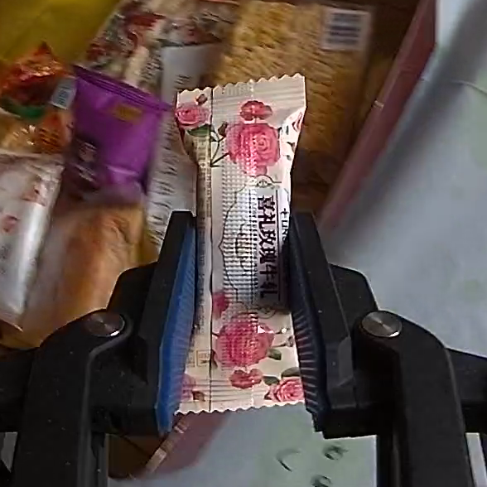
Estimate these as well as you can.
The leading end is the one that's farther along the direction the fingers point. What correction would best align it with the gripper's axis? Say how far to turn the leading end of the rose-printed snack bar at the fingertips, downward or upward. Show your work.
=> Ends: upper (242, 74); lower (244, 413)
Axis, lower to upper (right, down, forward): [-0.01, -1.00, 0.02]
Fingers: [-0.01, -0.53, 0.85]
Result: turn it 57° down
